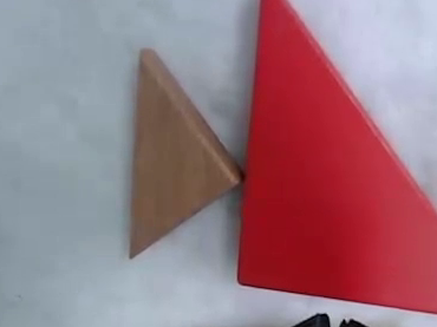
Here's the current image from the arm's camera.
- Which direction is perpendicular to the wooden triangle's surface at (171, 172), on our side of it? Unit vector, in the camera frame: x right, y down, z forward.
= x=-0.34, y=0.17, z=-0.93
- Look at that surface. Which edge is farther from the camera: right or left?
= left
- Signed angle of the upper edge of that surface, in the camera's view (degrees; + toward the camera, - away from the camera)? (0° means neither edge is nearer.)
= 12
